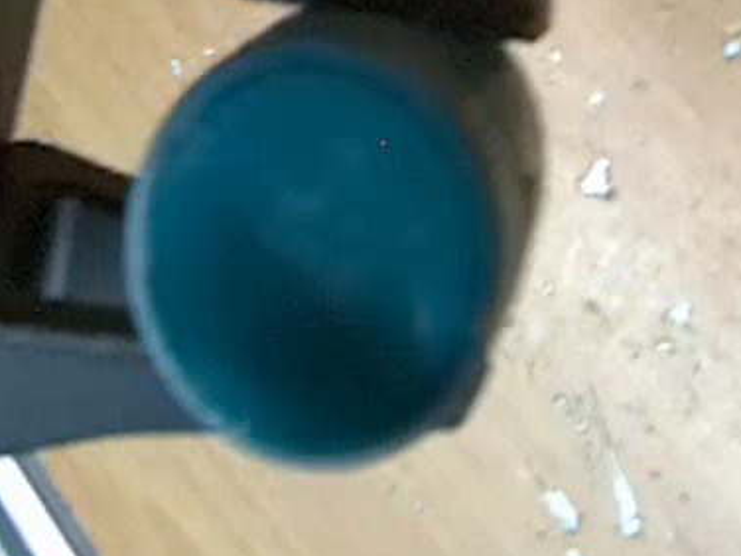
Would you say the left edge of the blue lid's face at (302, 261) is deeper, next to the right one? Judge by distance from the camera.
Yes.
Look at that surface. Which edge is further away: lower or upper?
The lower edge.
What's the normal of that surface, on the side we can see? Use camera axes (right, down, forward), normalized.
x=-0.13, y=0.26, z=-0.96
